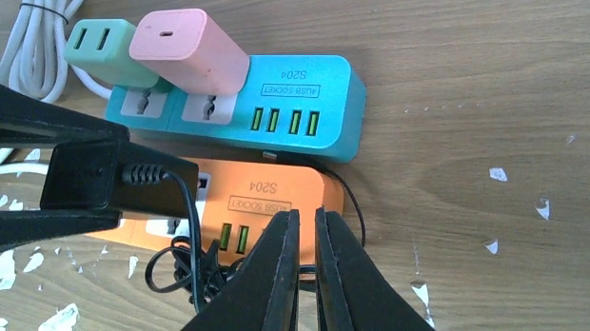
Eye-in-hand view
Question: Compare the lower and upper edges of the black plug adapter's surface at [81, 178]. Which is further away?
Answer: upper

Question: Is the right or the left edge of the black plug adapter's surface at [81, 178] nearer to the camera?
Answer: right

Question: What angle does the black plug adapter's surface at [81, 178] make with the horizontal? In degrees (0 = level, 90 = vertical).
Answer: 4 degrees

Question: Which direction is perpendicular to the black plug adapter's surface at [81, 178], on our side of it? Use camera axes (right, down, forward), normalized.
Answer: [-0.32, -0.19, -0.93]

